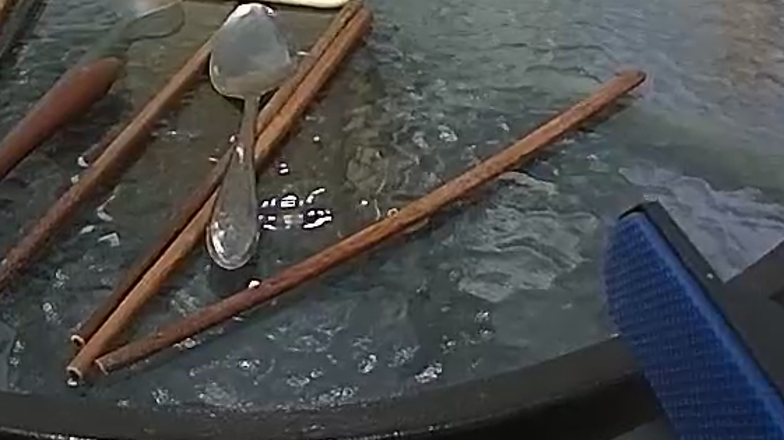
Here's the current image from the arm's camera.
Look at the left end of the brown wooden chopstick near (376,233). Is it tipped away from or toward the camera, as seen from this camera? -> Toward.
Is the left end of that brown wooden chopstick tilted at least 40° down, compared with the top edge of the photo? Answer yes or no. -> No.
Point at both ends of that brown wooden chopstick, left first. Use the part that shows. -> (96,369) and (643,74)
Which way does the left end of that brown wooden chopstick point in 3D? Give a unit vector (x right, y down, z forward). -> (-0.74, 0.40, -0.54)
